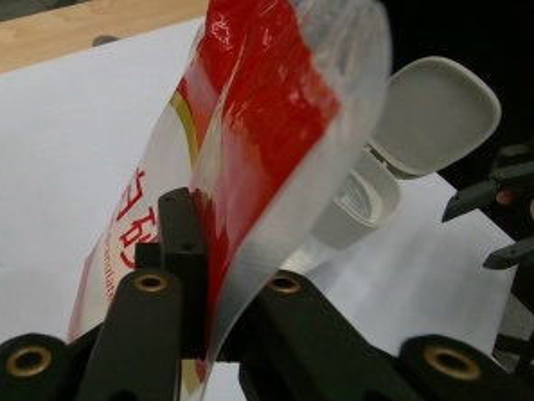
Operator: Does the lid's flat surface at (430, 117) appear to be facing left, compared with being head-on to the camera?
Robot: yes
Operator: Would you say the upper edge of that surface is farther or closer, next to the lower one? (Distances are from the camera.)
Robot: closer
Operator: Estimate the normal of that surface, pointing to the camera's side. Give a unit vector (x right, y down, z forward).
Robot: x=-0.59, y=0.36, z=-0.72
